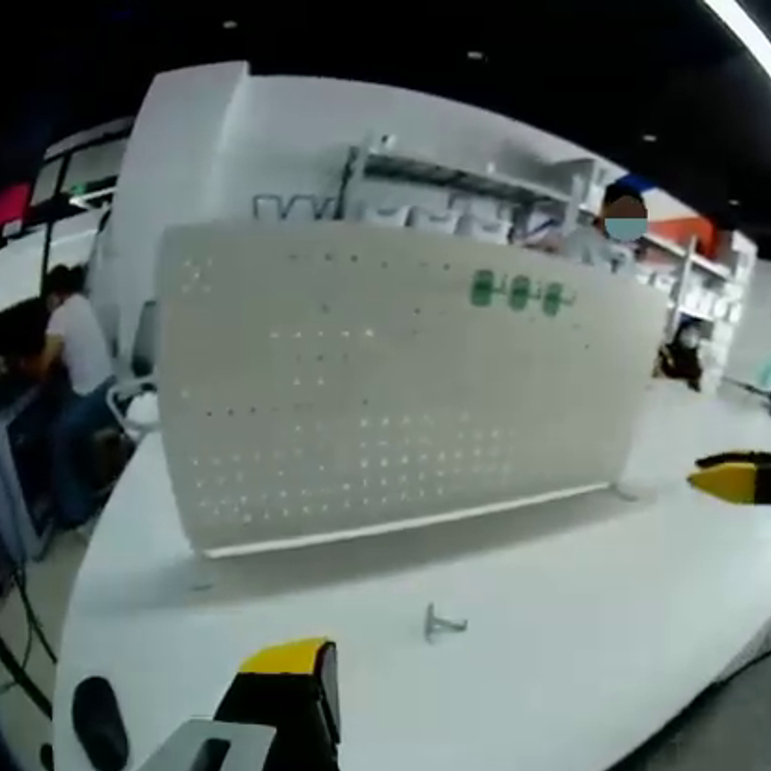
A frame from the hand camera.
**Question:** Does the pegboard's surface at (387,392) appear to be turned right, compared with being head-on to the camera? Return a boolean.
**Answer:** True

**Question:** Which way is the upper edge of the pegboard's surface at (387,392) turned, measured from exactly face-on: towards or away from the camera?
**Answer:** Towards.

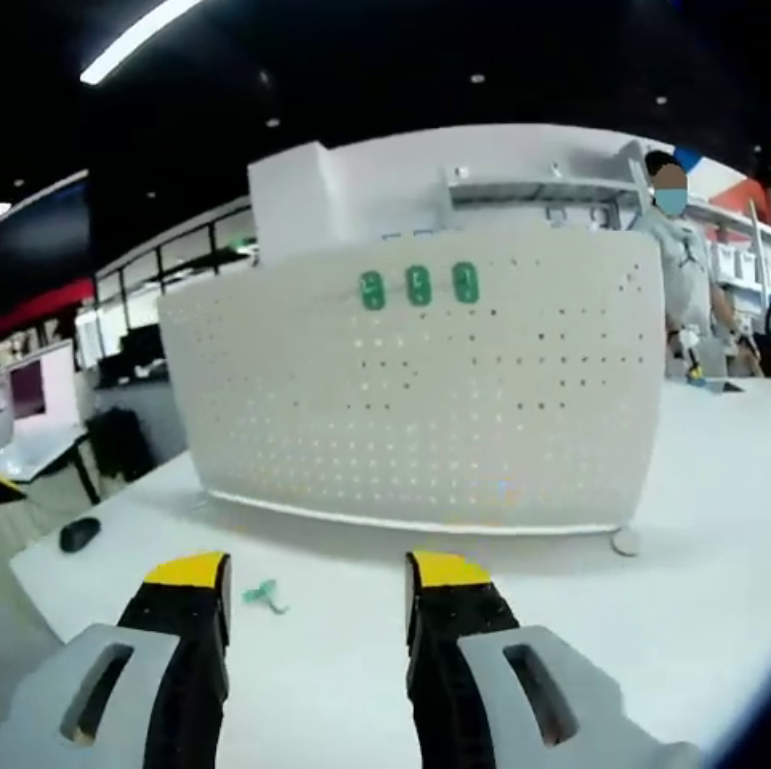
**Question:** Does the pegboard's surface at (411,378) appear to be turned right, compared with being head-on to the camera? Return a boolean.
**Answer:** False

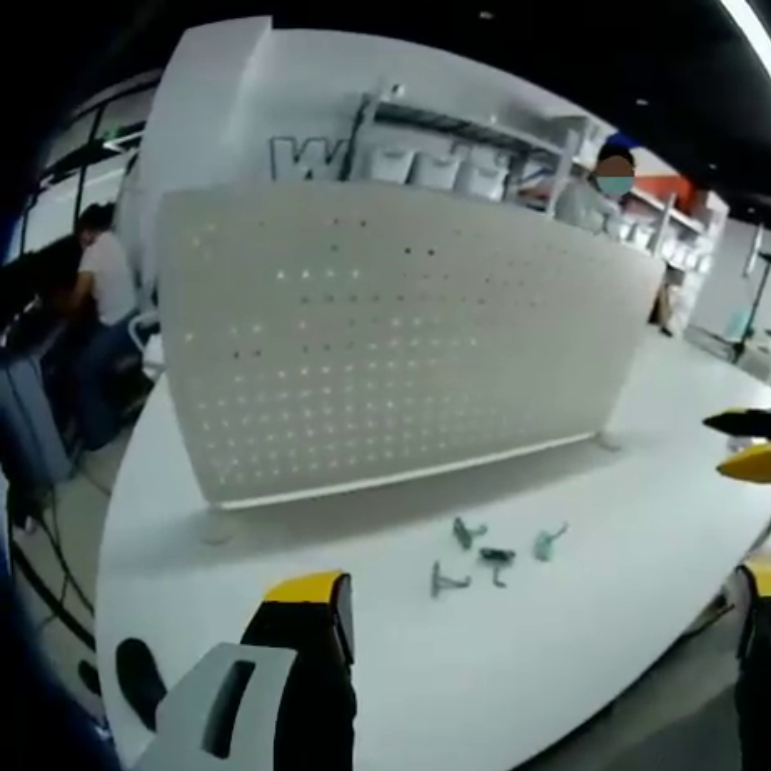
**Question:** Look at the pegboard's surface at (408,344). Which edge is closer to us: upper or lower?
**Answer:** Upper.

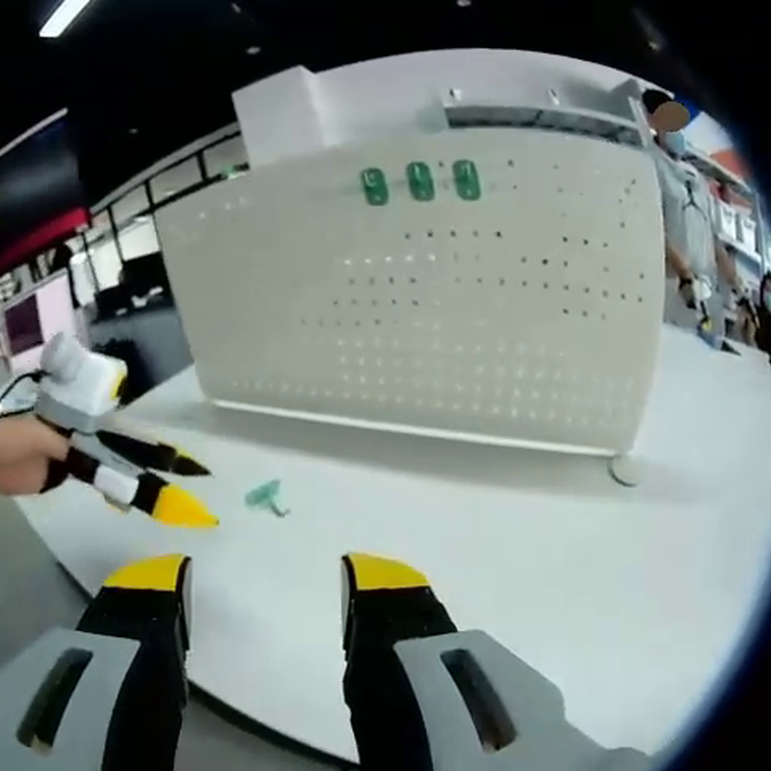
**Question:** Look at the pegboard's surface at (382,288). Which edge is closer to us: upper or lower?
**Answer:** Upper.

